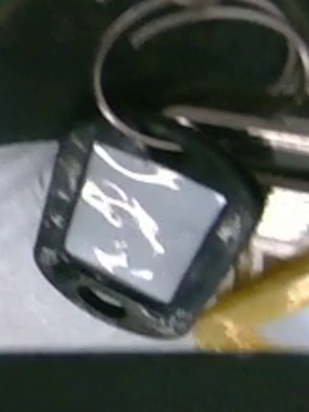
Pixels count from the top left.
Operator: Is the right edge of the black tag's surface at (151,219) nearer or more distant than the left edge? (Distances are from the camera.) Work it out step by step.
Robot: Normal (right, down, forward): x=-0.30, y=0.62, z=-0.73
Result: nearer
